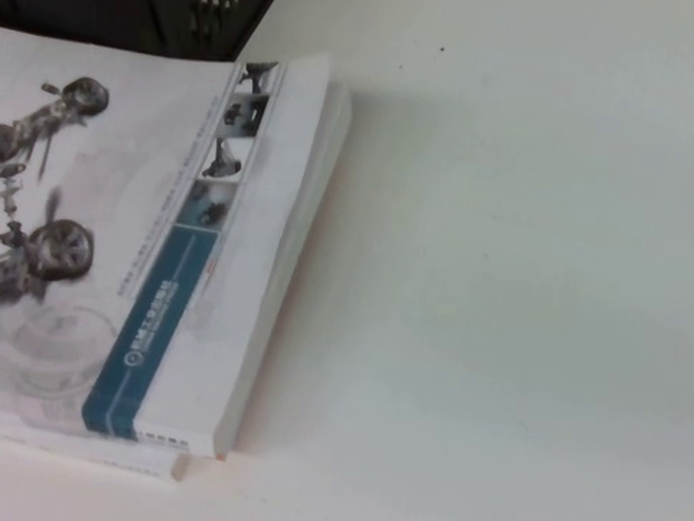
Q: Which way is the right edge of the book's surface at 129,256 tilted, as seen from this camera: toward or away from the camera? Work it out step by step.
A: Normal (right, down, forward): [-0.10, -0.57, -0.82]
Result: Toward
